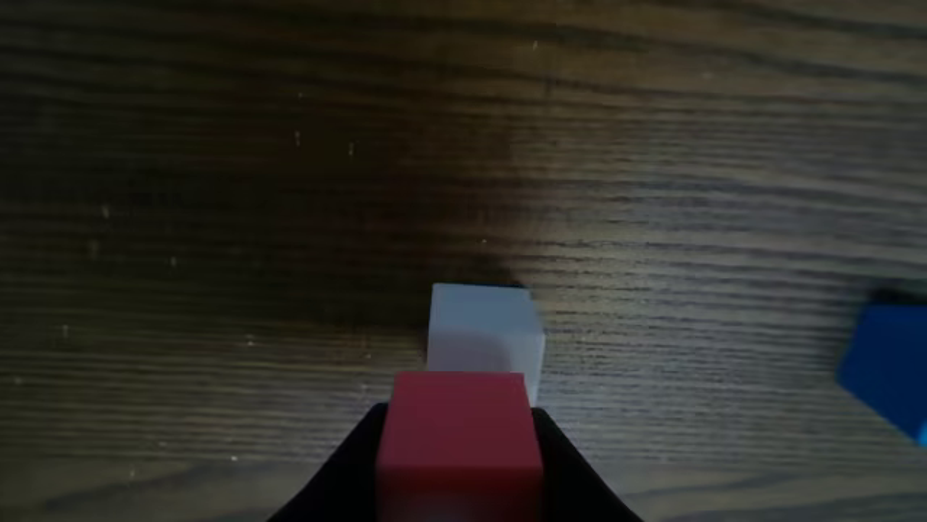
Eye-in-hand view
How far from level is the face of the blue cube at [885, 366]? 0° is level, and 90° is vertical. 89°.
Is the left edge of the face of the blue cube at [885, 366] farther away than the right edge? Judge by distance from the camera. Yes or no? Yes.
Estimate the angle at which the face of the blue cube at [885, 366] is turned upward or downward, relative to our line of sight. 2° up.
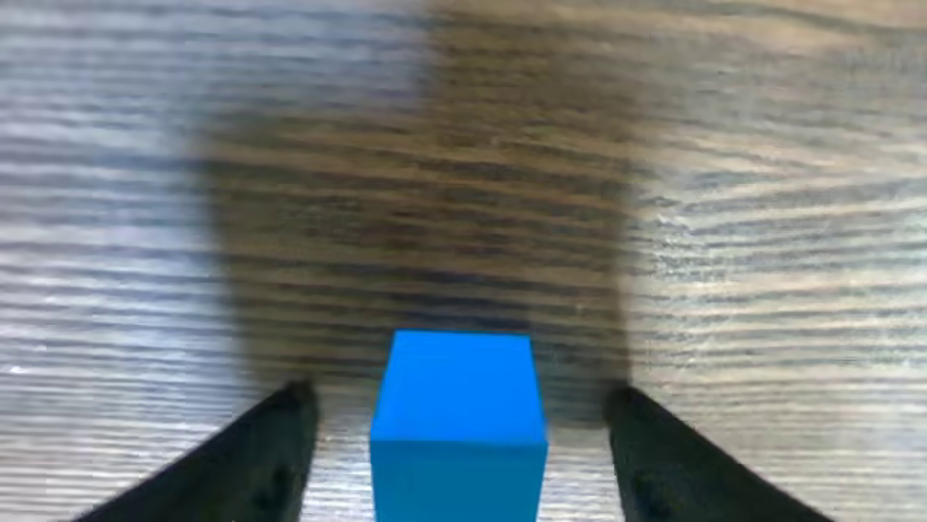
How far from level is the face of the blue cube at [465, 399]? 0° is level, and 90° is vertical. 87°.
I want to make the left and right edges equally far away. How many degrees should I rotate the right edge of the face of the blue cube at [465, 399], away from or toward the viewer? Turn it 5° toward the viewer.
